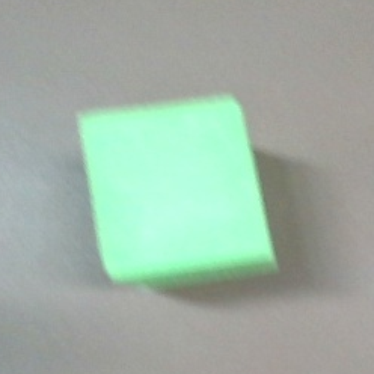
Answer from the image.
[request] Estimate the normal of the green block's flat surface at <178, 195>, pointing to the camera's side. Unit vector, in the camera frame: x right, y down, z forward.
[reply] [-0.18, -0.20, -0.96]
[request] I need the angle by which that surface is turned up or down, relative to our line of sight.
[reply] Up by 11 degrees
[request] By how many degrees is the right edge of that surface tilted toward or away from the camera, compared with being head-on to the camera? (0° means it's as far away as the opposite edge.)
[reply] Toward the camera by 11 degrees
